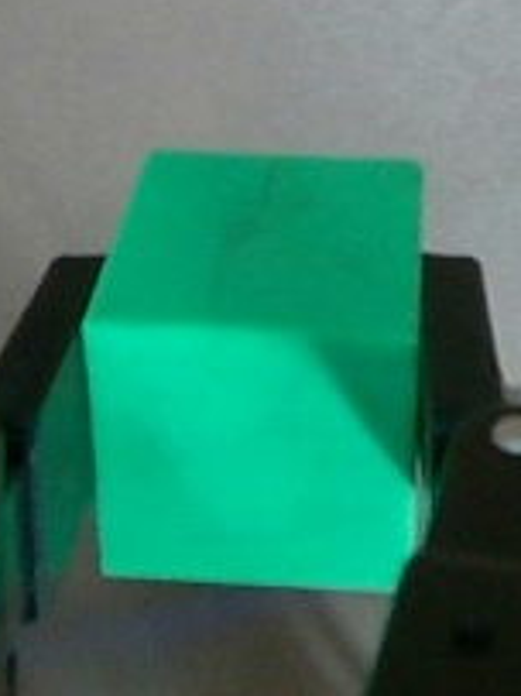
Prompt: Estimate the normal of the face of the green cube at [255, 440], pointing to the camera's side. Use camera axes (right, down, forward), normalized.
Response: (-0.14, 0.59, -0.79)

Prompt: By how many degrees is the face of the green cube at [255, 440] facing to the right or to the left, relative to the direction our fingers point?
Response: to the left by 5 degrees

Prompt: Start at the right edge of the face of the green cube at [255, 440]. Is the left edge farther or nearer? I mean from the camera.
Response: farther

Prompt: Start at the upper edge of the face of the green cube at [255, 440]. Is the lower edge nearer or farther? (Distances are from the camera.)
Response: farther

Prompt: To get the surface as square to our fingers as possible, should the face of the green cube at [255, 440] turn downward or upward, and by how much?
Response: turn it upward by 12 degrees

